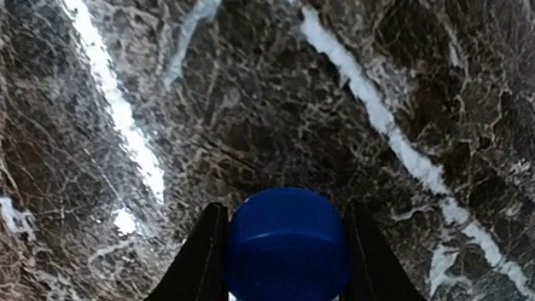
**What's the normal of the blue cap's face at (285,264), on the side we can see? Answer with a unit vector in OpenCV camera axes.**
[-0.05, 0.37, -0.93]

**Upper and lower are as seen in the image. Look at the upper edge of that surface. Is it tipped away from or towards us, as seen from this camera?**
towards

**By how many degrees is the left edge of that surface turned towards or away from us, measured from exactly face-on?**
away by 1°

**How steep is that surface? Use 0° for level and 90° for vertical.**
4°

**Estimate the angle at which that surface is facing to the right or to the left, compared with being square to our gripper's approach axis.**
0°

